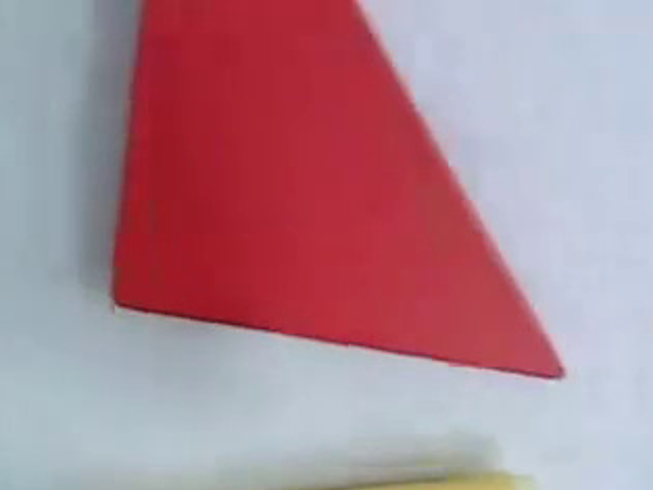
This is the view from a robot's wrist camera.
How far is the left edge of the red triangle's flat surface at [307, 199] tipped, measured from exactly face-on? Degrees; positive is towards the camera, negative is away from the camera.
2
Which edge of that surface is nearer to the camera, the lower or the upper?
upper
